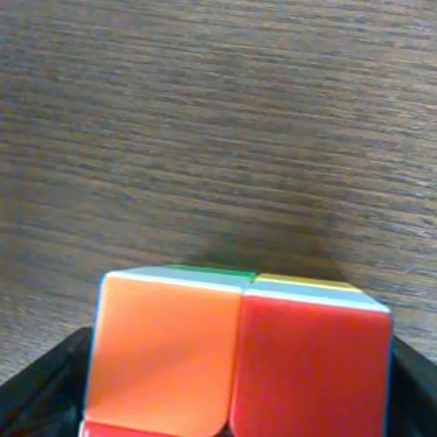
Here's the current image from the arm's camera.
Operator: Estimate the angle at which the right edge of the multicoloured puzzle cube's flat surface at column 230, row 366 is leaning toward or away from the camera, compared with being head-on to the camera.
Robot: Toward the camera by 4°
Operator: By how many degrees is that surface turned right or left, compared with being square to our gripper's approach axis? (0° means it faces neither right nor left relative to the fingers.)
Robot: Left by 4°
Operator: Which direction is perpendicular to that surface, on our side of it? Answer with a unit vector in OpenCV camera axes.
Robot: (-0.10, -0.06, -0.99)
